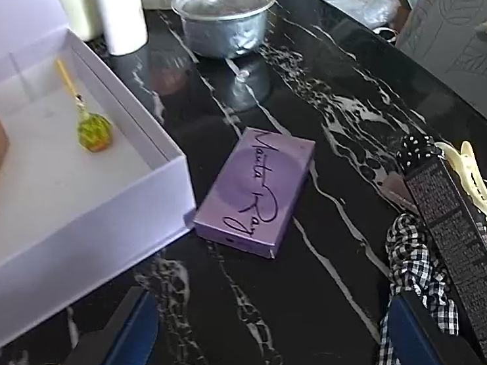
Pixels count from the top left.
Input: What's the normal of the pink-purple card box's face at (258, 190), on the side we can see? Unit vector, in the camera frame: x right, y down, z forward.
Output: [-0.05, -0.65, -0.76]
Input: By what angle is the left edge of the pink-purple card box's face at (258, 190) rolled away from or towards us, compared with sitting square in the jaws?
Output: away from us by 1 degree
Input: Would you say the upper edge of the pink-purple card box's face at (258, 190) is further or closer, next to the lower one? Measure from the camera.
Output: further
